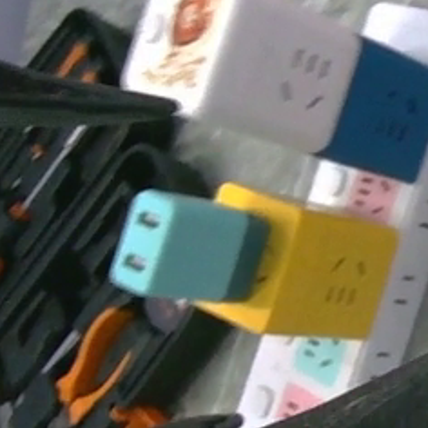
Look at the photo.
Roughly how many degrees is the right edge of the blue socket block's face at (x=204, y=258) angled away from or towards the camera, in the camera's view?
Away by 31 deg.
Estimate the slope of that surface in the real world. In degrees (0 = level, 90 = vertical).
88 deg.
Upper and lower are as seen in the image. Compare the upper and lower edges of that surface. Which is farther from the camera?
Lower.
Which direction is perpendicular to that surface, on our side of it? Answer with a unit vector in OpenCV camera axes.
[0.51, 0.22, -0.83]
